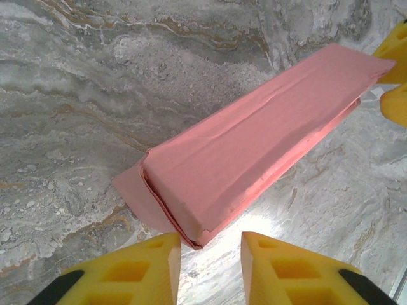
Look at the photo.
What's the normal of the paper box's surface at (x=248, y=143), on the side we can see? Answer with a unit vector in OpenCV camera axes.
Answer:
[0.07, -0.57, -0.82]
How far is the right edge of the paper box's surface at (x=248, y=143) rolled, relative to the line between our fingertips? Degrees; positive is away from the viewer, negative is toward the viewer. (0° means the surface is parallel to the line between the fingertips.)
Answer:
5
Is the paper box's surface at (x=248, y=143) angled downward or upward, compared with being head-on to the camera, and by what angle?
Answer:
up by 37 deg
